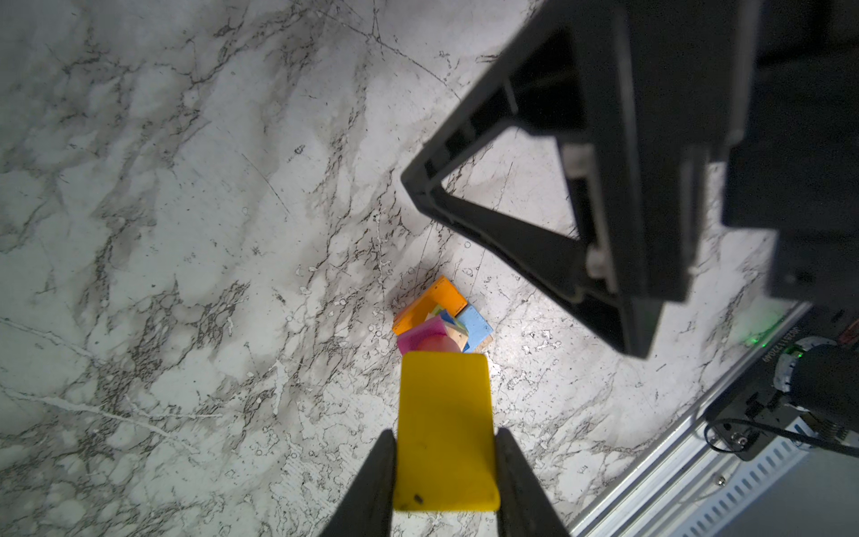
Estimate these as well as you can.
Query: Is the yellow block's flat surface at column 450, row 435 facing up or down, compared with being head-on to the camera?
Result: Up
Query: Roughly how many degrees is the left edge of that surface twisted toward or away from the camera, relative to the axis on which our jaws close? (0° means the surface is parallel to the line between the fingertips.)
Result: 0°
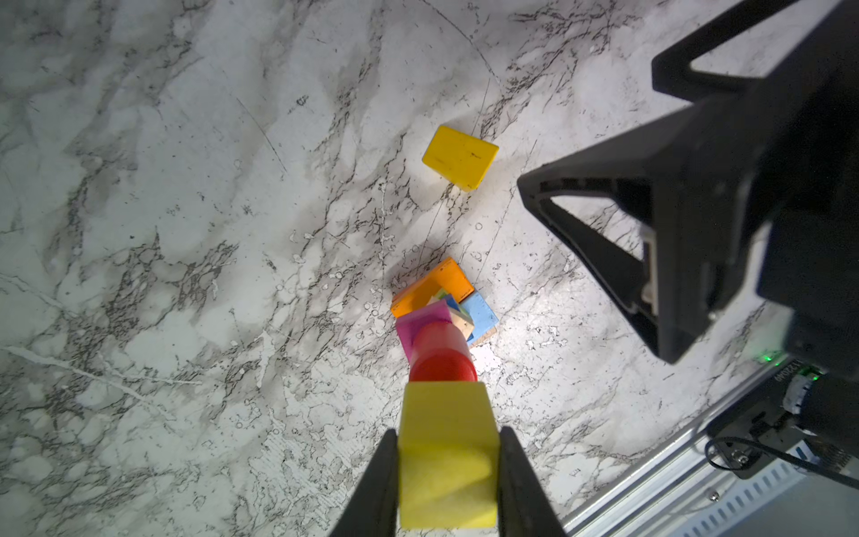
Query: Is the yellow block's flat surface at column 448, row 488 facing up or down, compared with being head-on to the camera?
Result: Down
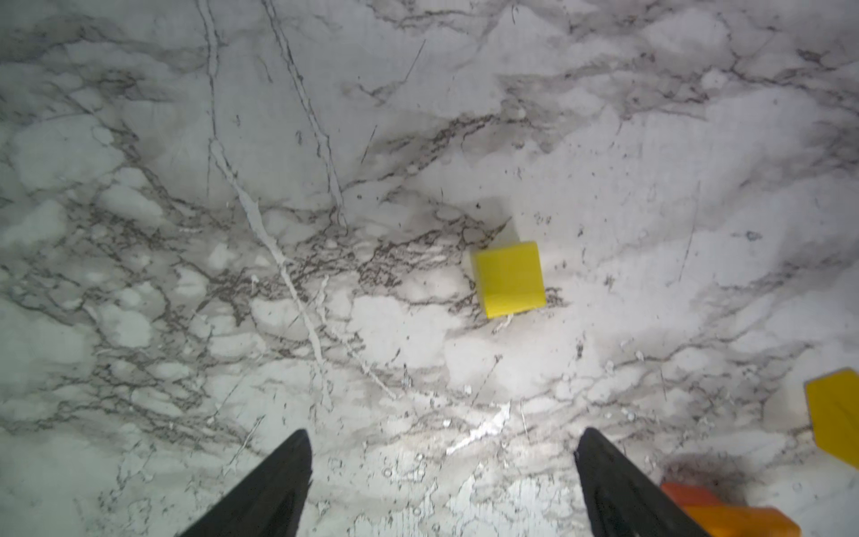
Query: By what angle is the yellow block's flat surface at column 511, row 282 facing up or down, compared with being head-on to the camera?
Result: Down by 8°
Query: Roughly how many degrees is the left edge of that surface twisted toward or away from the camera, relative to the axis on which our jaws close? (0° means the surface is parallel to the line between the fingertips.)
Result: Away by 1°
